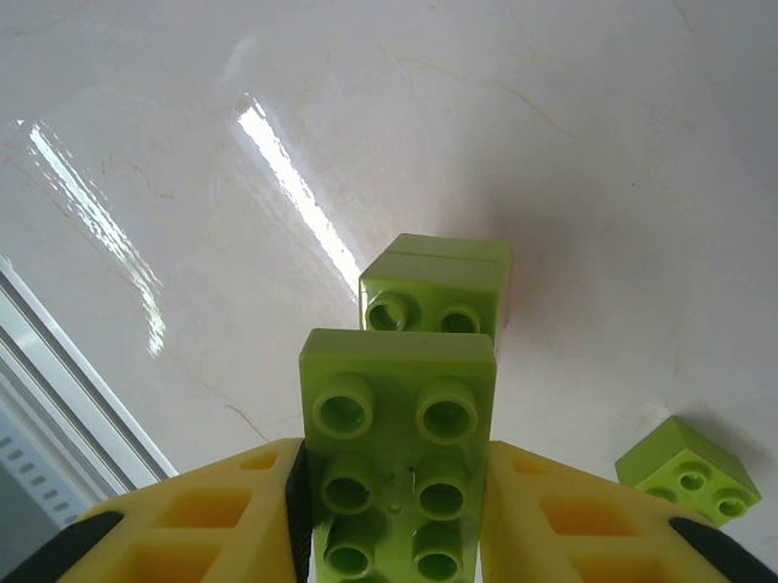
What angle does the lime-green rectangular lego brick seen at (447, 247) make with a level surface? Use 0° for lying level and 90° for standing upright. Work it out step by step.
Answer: Ends: left (386, 241); right (510, 254)
Axis, right to left (right, down, forward): (-0.98, -0.12, 0.13)
Up: (-0.26, 0.37, -0.89)
Result: 6 degrees
